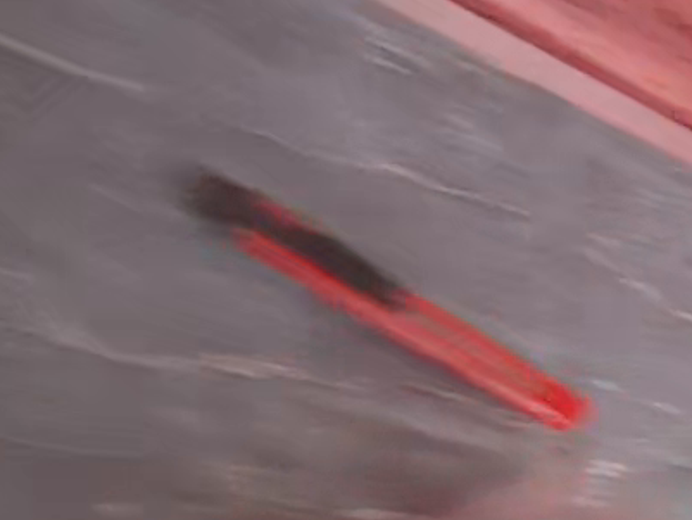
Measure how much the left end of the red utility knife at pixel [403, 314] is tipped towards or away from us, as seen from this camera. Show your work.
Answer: Ends: left [191, 185]; right [580, 422]
Axis, right to left (right, down, forward): x=-0.87, y=-0.48, z=-0.07
Result: towards us by 6°
